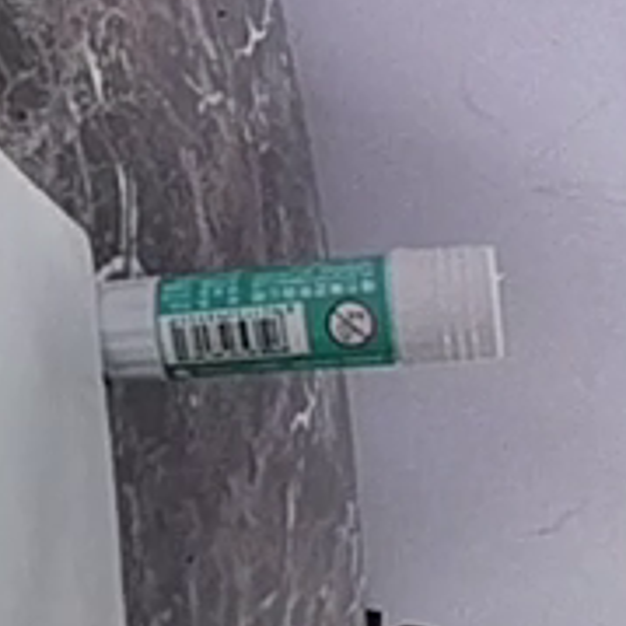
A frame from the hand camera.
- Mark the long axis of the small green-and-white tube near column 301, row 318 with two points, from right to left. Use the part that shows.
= column 499, row 302 and column 103, row 337
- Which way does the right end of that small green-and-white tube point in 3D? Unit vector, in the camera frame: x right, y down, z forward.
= x=0.99, y=-0.10, z=-0.12
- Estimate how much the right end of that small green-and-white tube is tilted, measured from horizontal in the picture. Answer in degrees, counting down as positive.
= -5
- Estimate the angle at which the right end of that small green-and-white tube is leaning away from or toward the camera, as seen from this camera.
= 8 degrees toward.
